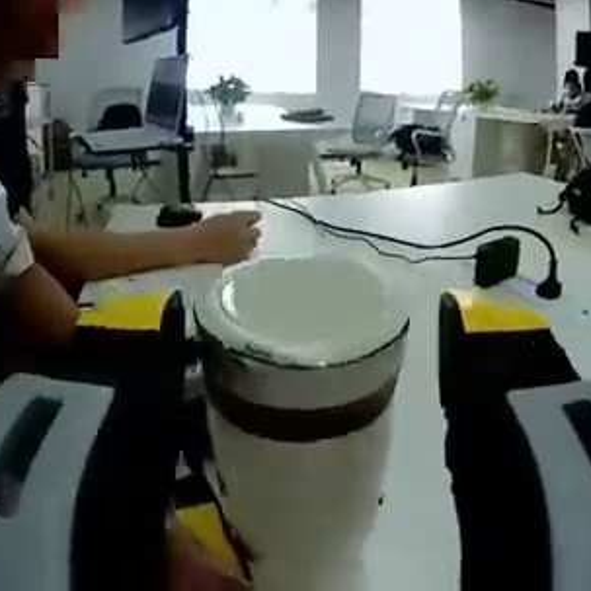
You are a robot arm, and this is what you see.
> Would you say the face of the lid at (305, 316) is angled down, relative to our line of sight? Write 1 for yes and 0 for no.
0
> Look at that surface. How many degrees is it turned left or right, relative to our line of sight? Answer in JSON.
{"direction": "right", "degrees": 1}
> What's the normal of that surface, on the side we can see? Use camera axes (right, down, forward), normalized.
[0.00, -0.82, -0.57]
